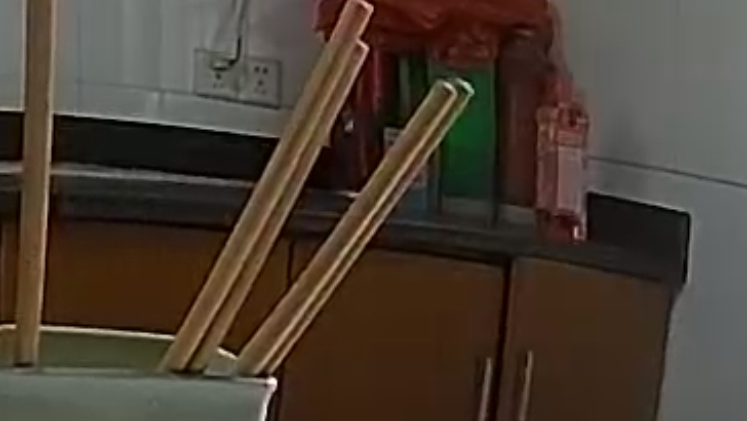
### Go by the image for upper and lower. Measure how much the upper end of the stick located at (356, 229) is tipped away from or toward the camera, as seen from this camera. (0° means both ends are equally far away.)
toward by 7°

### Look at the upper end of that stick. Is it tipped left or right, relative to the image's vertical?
right

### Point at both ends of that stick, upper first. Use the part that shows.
(460, 79) and (247, 378)

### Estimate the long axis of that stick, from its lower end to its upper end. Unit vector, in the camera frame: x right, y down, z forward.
[0.61, -0.79, -0.10]

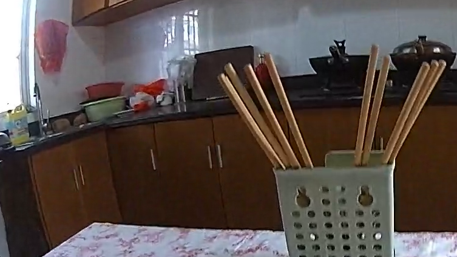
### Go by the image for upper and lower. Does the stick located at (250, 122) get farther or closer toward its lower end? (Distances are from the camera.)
farther

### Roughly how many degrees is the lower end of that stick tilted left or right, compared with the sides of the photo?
right by 32°

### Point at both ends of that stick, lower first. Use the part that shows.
(281, 170) and (221, 73)

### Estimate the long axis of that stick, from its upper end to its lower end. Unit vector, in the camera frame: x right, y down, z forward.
[0.56, 0.80, 0.22]

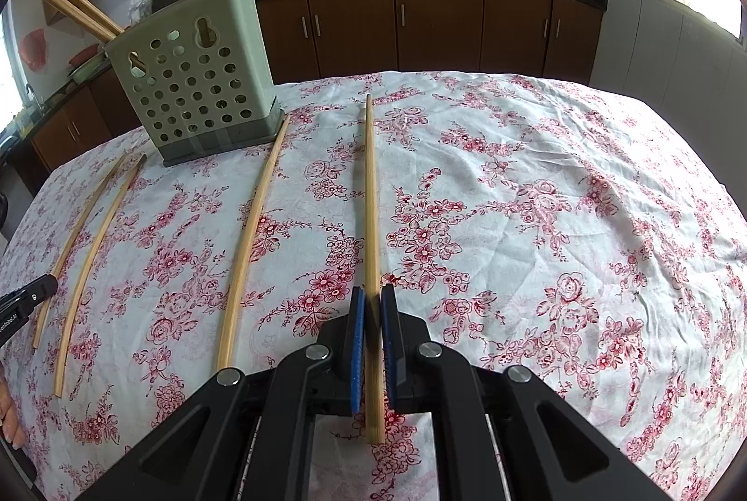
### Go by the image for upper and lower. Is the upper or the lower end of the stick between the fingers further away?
upper

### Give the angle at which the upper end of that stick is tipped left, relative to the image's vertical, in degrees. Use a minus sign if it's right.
1

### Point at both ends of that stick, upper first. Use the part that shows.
(369, 94) and (375, 443)

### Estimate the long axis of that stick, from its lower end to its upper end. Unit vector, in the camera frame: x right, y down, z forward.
[-0.02, -0.81, 0.58]

